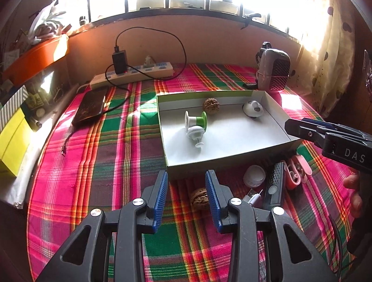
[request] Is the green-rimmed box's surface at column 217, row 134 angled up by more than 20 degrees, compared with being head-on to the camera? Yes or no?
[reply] yes
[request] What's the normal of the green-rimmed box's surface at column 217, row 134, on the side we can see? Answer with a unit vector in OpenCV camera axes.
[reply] x=0.04, y=-0.65, z=-0.76
